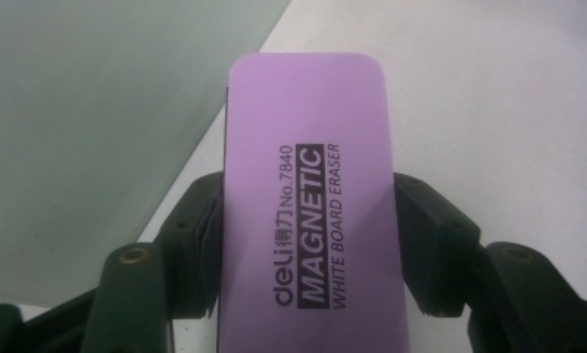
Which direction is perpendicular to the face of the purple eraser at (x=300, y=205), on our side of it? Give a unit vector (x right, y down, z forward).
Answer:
[0.09, -0.23, -0.97]
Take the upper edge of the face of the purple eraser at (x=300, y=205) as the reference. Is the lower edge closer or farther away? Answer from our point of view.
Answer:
closer
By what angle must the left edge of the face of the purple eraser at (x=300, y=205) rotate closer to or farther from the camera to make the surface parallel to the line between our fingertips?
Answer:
turn it farther from the camera by 2 deg
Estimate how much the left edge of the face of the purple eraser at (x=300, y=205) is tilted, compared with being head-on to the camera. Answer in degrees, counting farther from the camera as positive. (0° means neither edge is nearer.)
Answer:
-7
